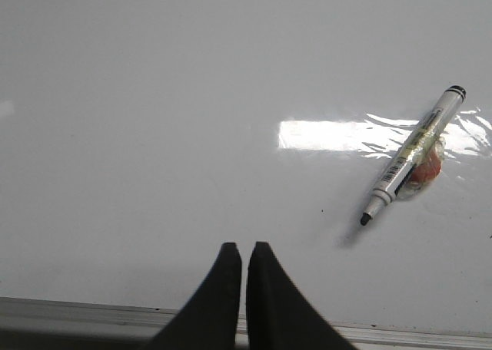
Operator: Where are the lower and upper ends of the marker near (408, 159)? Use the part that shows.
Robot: (361, 224) and (461, 87)
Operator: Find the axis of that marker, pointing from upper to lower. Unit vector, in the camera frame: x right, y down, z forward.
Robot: [-0.64, 0.70, -0.31]
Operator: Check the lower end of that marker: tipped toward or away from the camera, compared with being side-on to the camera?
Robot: toward
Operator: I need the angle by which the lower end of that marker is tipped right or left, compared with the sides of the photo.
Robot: 36 deg left
